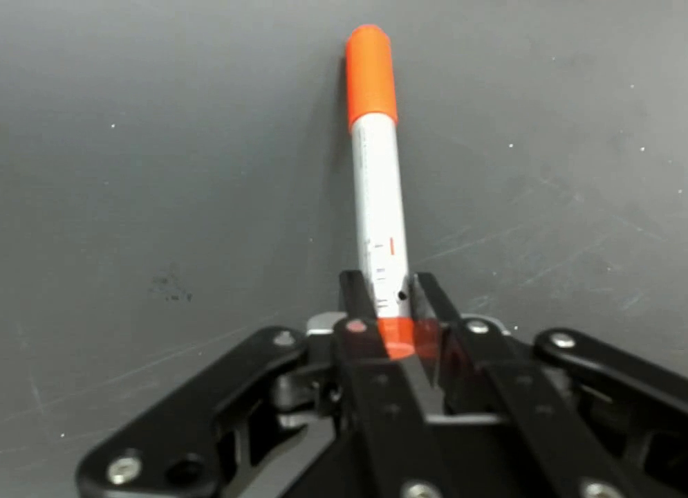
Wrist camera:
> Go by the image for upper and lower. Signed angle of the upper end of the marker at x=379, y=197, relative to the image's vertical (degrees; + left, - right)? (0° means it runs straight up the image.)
5
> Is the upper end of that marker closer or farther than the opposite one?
Farther
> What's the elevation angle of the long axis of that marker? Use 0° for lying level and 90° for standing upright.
33°
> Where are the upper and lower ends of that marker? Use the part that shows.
x=364, y=25 and x=392, y=358
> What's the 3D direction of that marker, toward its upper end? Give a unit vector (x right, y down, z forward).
[-0.04, -0.90, 0.42]
